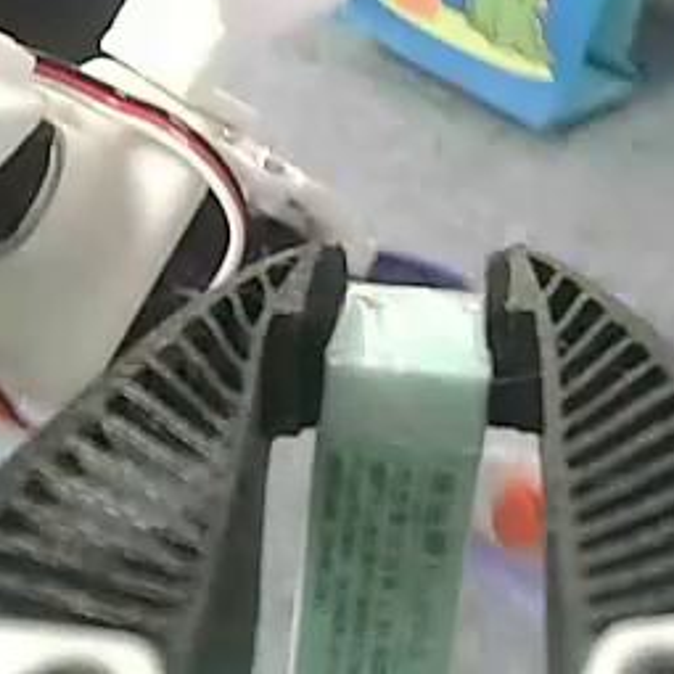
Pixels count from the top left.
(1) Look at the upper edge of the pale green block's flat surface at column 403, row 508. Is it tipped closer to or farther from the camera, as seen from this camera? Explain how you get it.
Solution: Normal (right, down, forward): (-0.08, 0.63, -0.77)
Result: closer
